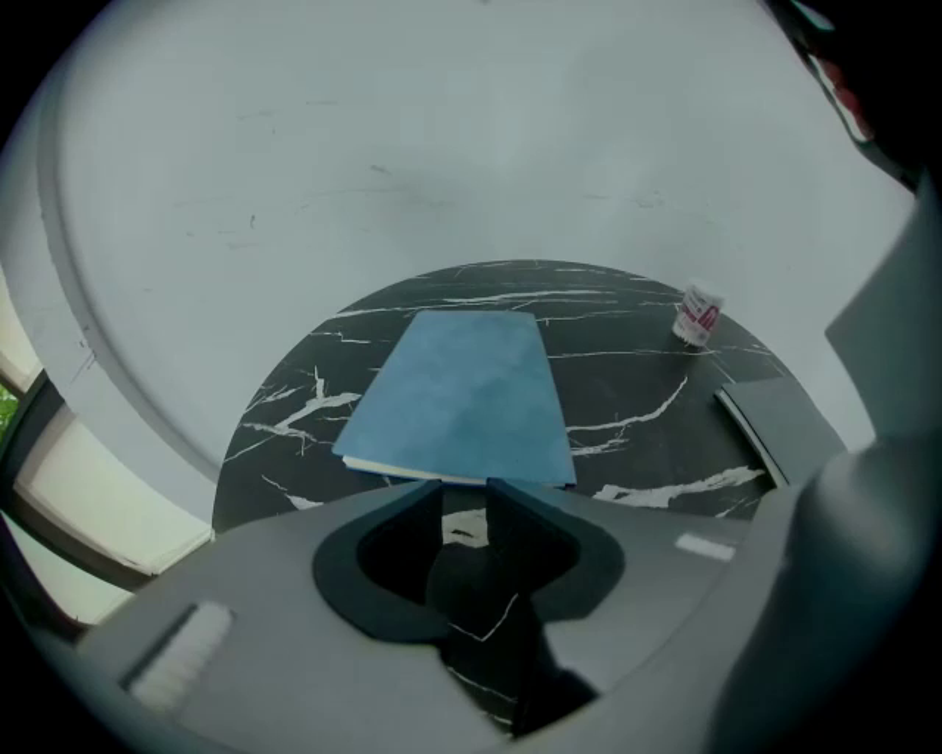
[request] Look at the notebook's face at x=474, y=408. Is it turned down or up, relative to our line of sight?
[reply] Up
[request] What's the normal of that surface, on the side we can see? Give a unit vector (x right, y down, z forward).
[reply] [-0.05, -0.76, -0.65]
